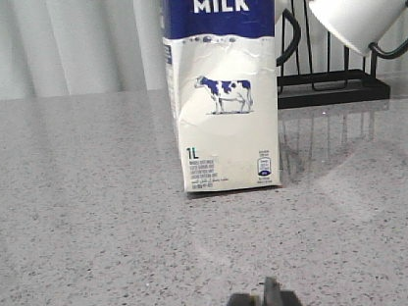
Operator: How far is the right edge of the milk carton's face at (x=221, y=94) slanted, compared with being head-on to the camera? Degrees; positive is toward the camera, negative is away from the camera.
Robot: -2
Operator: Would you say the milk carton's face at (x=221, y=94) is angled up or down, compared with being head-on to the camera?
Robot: down
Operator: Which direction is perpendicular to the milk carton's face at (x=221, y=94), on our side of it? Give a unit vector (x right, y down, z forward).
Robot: x=0.00, y=0.28, z=-0.96
